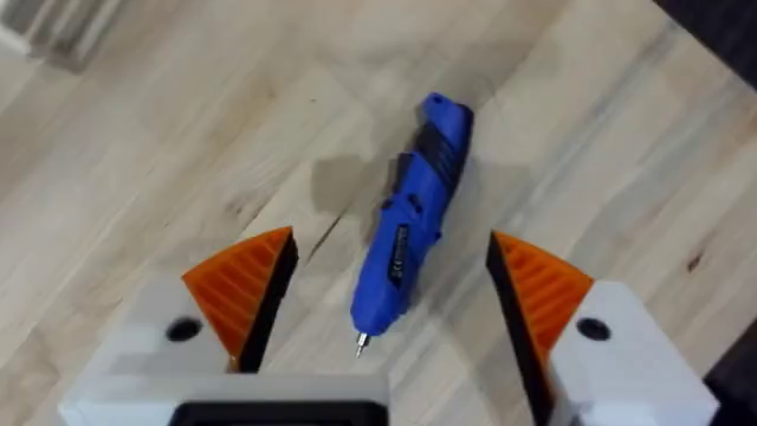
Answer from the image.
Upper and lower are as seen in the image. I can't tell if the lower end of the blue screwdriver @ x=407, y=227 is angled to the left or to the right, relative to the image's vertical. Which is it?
To the left

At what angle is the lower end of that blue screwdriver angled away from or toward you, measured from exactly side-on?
Toward me by 1 degree

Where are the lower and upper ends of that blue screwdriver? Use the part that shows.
x=356, y=356 and x=457, y=101

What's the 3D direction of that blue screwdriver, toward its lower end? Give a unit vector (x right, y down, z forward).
x=-0.37, y=0.93, z=-0.03

